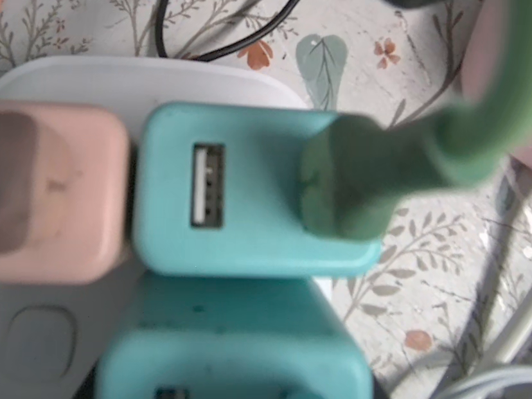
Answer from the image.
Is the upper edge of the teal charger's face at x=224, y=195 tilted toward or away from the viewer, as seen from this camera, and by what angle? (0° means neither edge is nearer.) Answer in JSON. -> {"direction": "away", "degrees": 2}
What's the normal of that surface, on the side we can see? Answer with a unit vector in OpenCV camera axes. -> x=0.16, y=-0.03, z=-0.99
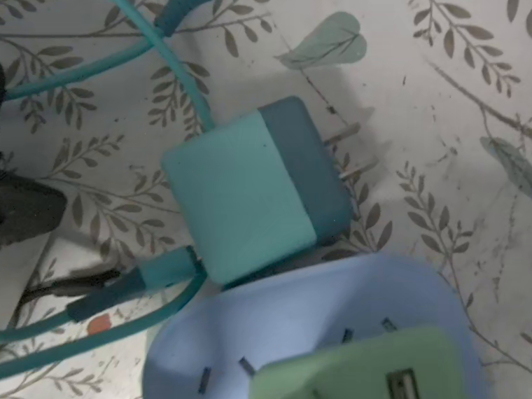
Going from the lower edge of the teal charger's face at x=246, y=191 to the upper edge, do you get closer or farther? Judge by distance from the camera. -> Farther.
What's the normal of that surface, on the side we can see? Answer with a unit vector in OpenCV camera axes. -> x=-0.20, y=-0.17, z=-0.97
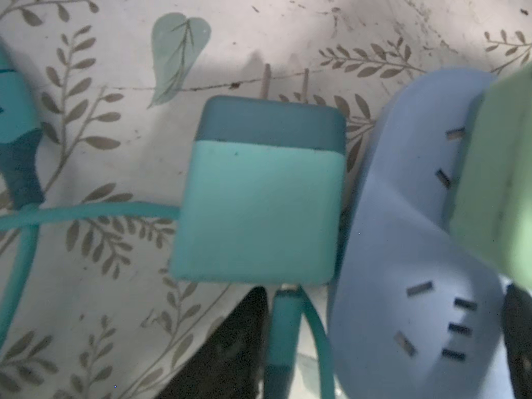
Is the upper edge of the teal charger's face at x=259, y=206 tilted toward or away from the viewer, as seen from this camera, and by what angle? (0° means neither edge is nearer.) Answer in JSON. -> {"direction": "toward", "degrees": 2}
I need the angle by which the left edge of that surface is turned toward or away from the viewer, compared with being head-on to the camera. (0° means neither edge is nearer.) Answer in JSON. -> {"direction": "away", "degrees": 8}
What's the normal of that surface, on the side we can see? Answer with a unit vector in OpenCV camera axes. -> x=-0.13, y=0.02, z=-0.99
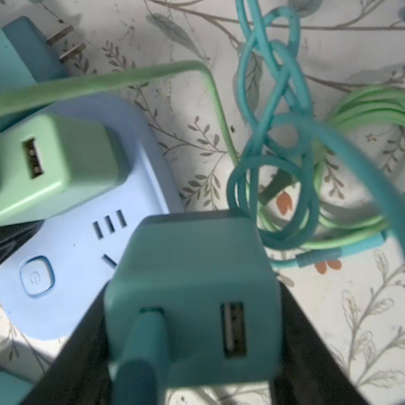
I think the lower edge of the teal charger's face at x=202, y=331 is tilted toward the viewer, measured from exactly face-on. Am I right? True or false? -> False.
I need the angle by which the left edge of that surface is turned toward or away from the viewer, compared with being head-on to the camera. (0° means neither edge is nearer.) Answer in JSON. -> {"direction": "away", "degrees": 1}
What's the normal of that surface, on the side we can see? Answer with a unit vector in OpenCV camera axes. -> x=-0.01, y=0.33, z=-0.94
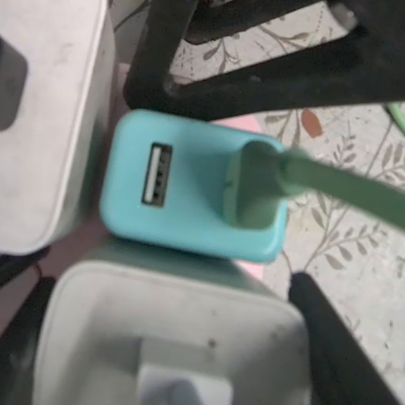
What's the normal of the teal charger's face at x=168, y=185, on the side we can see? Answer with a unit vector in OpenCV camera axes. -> x=0.06, y=0.01, z=-1.00
